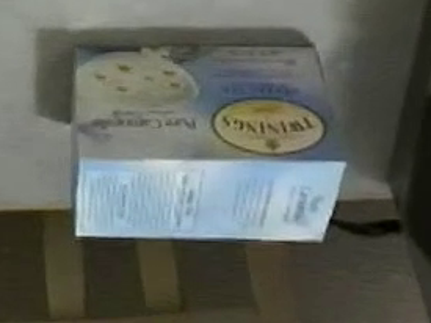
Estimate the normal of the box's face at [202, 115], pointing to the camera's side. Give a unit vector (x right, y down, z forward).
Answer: x=0.09, y=-0.61, z=-0.78
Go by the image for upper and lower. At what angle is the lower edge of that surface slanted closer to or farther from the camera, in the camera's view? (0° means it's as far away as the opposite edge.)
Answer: 40° closer to the camera
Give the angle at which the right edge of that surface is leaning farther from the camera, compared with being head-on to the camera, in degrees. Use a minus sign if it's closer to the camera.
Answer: 6
